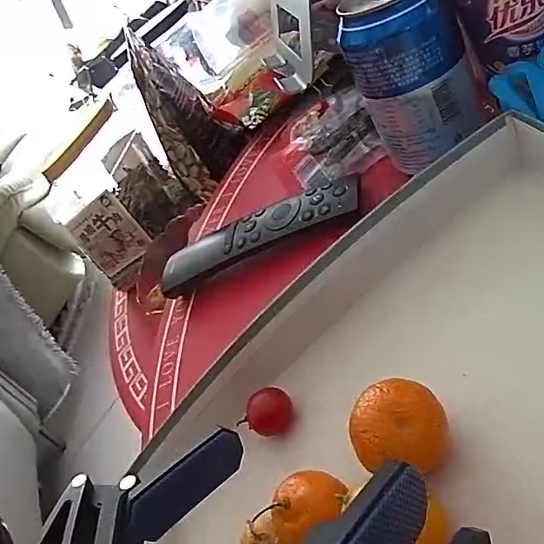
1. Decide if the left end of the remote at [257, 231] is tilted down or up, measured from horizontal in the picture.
Down.
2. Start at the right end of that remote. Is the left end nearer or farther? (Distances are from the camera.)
Farther.
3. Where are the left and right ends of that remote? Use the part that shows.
[158, 284] and [361, 185]
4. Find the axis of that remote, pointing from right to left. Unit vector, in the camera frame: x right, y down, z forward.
x=-0.84, y=0.34, z=0.43
